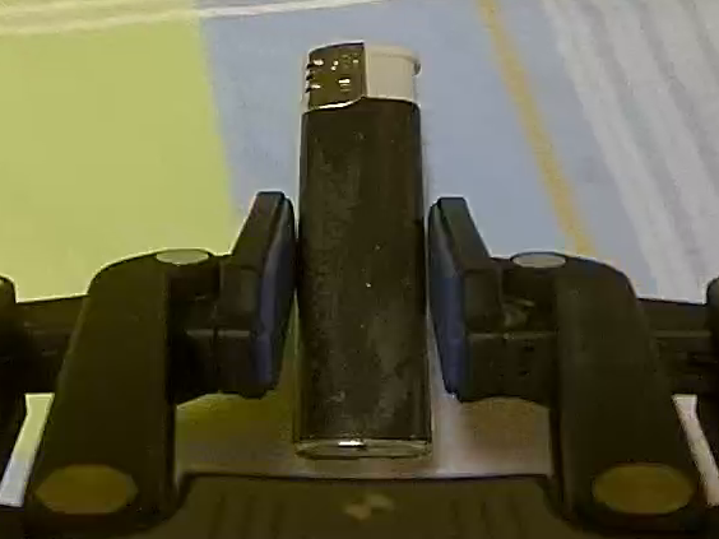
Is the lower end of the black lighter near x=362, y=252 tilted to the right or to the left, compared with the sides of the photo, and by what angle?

To the right by 1°

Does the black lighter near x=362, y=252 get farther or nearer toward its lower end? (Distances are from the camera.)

Nearer

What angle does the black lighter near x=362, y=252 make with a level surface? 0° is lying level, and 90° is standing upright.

11°

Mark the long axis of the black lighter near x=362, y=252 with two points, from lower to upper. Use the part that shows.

x=367, y=458 and x=357, y=45

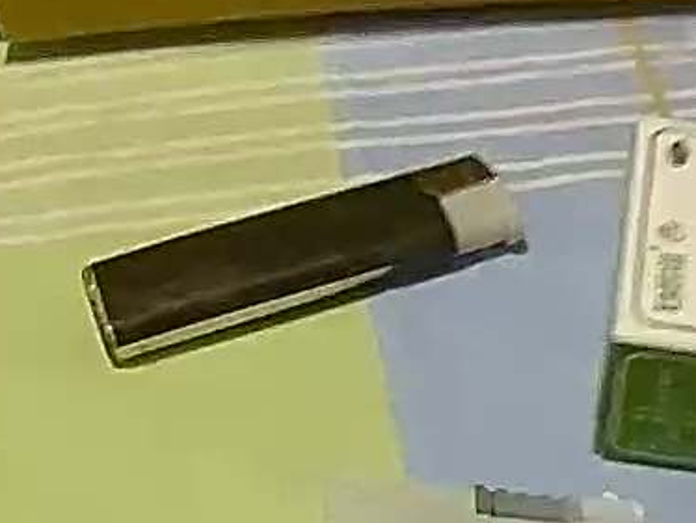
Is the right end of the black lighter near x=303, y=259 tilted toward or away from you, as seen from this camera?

Away from me

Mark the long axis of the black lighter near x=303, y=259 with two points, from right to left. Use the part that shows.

x=514, y=196 and x=93, y=326

